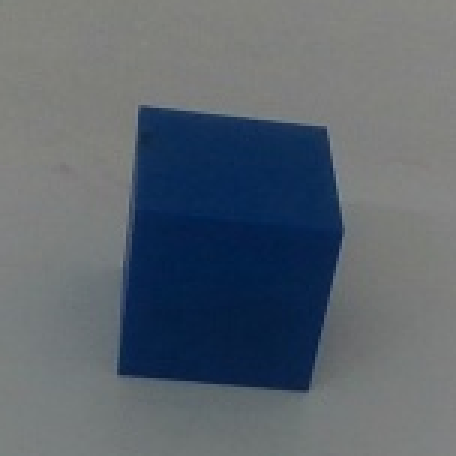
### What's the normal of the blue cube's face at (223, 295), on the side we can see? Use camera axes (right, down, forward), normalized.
x=0.05, y=0.47, z=-0.88

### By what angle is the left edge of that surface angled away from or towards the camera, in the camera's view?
3° towards

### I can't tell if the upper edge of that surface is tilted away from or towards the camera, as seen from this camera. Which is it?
towards

